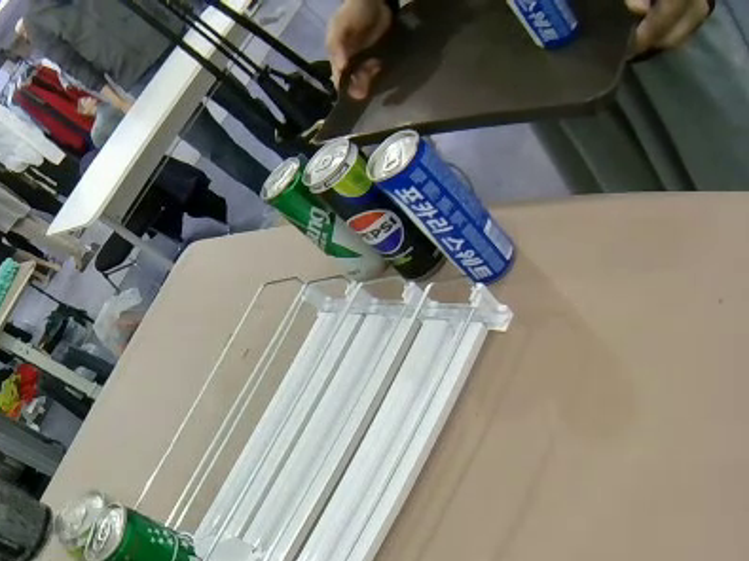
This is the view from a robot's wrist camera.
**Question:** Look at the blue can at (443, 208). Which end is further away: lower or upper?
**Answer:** The lower end

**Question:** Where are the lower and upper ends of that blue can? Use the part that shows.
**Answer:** (504, 275) and (380, 144)

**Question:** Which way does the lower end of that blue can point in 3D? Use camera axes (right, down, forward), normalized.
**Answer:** (0.65, 0.60, 0.46)

